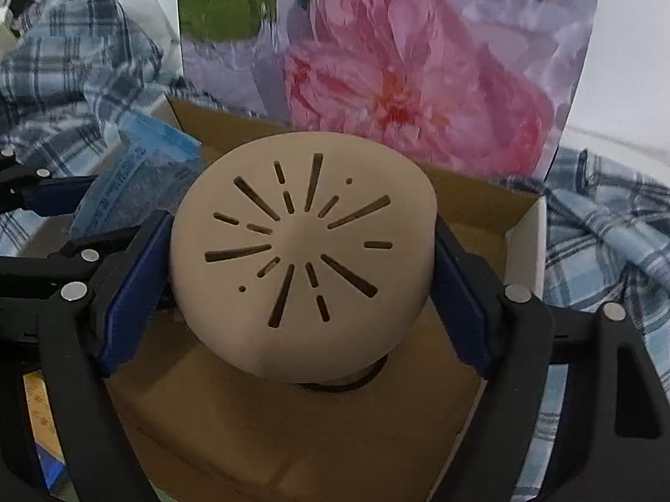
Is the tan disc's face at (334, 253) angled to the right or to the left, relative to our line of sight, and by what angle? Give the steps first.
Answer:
Normal (right, down, forward): x=-0.10, y=-0.36, z=-0.93
Result: 6 degrees left
